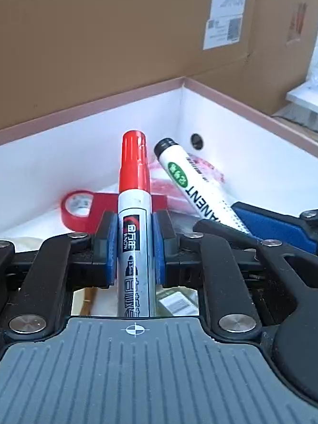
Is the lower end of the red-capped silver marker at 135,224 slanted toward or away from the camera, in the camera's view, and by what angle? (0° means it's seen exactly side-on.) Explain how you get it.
Ends: lower 136,318; upper 134,130
Axis, upper to lower (right, down, forward): (0.06, 0.71, -0.70)
Result: 47 degrees toward
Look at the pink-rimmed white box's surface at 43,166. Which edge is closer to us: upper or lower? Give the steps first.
Normal (right, down, forward): (0.67, 0.55, -0.49)
Result: Upper
